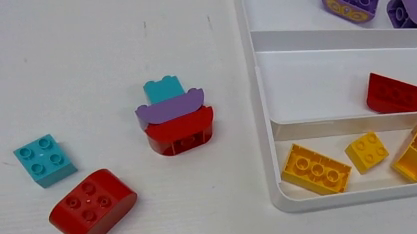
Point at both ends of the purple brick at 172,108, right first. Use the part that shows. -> 205,96 and 139,120
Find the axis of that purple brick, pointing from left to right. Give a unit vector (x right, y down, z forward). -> (0.91, -0.37, 0.19)
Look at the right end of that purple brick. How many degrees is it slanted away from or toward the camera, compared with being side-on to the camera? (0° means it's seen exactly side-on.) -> Away by 7°.
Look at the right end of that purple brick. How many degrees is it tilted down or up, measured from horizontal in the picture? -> Up by 20°.
